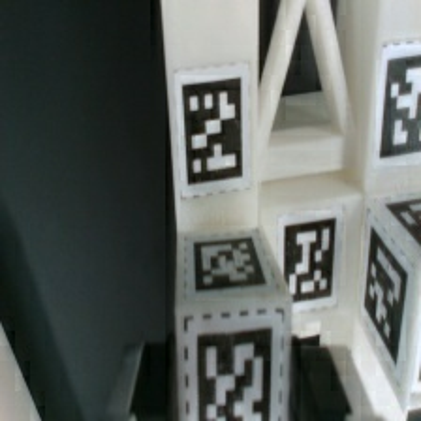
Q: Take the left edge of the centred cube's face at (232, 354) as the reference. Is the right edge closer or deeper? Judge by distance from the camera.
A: Deeper.
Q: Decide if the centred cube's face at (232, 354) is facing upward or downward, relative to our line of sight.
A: Down.
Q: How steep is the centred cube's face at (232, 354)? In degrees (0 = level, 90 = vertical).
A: 6 degrees.
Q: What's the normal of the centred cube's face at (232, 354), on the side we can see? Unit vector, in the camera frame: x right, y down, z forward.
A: x=0.09, y=0.30, z=-0.95
